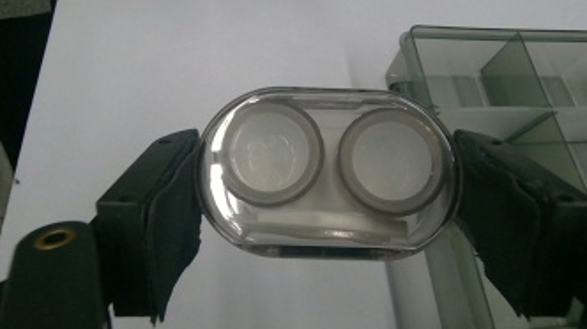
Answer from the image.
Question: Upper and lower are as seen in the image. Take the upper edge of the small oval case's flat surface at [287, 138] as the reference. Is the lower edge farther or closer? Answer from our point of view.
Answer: closer

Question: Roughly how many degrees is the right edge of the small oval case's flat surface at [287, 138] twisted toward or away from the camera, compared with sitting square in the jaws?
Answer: 0 deg

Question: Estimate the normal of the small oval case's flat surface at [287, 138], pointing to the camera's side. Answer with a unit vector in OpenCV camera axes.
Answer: (0.01, -0.13, -0.99)

